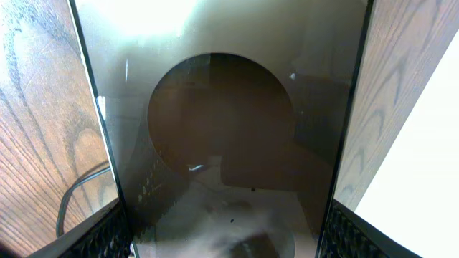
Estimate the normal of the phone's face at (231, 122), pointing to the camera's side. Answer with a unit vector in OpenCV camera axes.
(-0.04, 0.38, -0.92)
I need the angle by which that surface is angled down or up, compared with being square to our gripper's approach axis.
4° up
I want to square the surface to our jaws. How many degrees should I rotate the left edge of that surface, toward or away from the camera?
turn it 2° toward the camera
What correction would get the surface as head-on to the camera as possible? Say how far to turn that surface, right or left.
turn it 2° right
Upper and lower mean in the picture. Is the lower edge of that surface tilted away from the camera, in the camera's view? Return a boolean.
true
